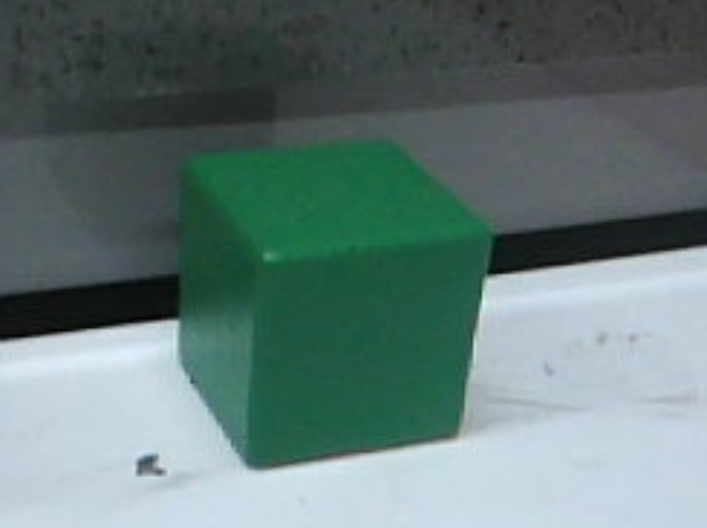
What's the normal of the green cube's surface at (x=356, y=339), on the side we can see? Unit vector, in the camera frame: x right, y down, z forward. (0.37, 0.42, -0.83)
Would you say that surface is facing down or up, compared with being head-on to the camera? down
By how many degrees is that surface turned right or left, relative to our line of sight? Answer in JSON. {"direction": "right", "degrees": 25}
